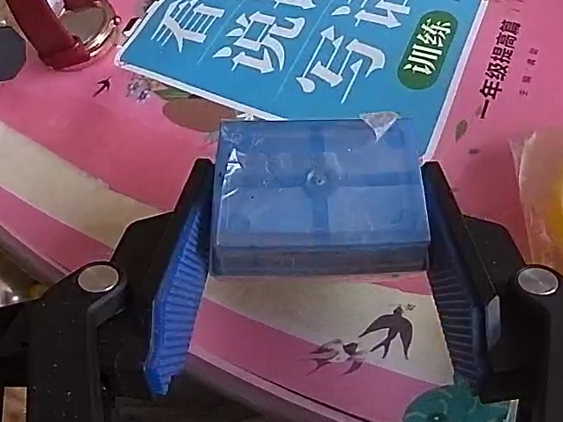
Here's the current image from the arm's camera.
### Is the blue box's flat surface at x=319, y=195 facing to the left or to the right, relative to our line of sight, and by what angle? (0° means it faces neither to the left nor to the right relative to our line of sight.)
1° to the left

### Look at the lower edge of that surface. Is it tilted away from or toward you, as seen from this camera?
Toward me

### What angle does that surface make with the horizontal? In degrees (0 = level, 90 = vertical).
9°

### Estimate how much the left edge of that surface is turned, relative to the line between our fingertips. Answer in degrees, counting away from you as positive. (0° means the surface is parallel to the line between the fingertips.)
2

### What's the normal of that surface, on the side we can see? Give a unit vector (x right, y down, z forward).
(-0.08, -0.36, -0.93)

